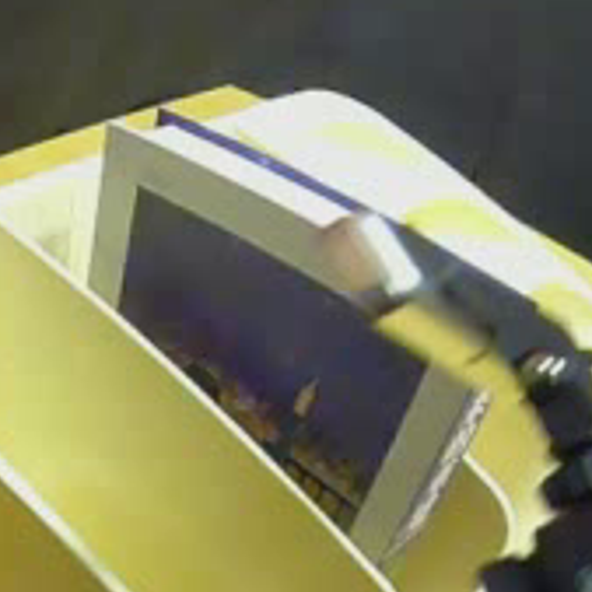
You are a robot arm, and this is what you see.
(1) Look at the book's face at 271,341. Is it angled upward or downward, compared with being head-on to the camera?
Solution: Down.
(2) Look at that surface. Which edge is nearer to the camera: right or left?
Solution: Right.
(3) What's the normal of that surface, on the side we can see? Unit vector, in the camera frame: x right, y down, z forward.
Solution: x=-0.61, y=0.26, z=-0.75
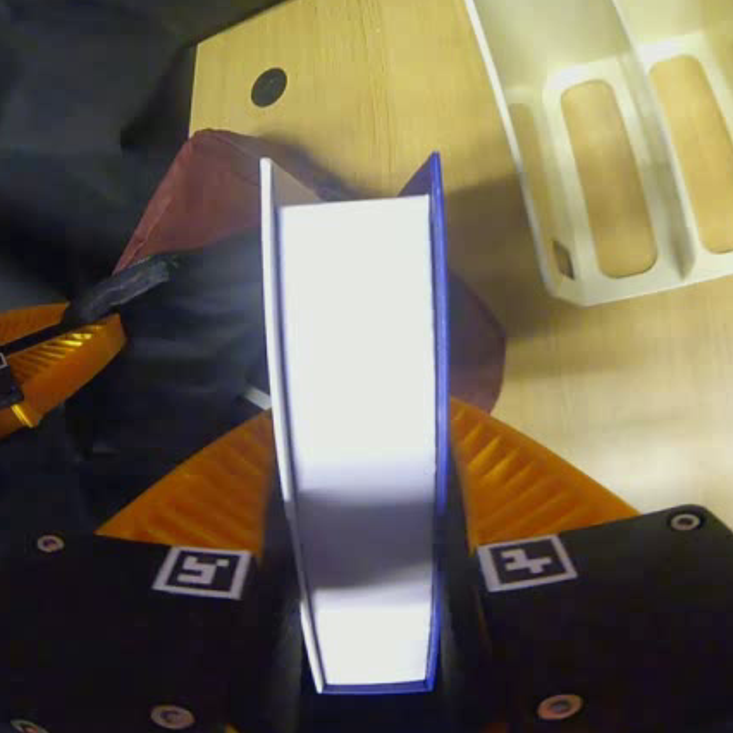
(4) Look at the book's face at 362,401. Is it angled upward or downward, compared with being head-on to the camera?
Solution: Down.
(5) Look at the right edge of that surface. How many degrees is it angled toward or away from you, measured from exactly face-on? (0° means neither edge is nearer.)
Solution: 4° toward.
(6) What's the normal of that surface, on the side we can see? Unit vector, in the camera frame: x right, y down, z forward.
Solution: x=-0.05, y=0.27, z=-0.96
